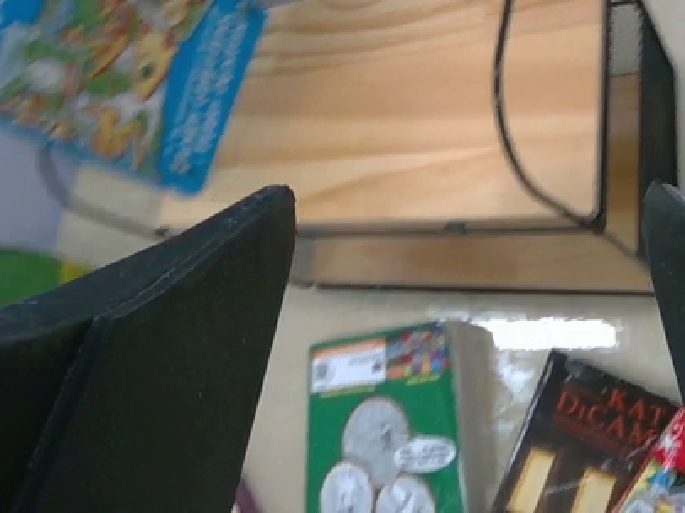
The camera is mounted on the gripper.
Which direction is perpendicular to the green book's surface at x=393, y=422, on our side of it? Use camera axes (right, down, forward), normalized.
[-0.65, -0.21, -0.73]
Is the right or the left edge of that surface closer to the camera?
The right edge
